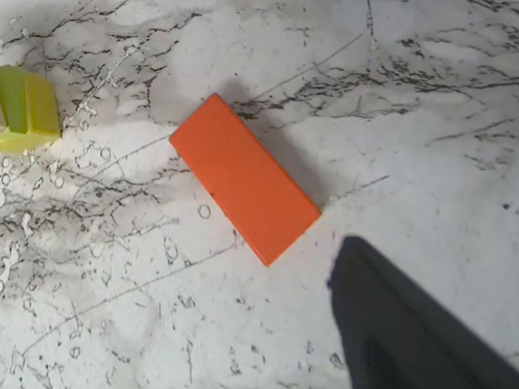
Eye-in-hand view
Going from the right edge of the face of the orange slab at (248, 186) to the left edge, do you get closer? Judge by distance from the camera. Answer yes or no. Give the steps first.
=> Normal (right, down, forward): x=-0.15, y=0.00, z=-0.99
Result: no
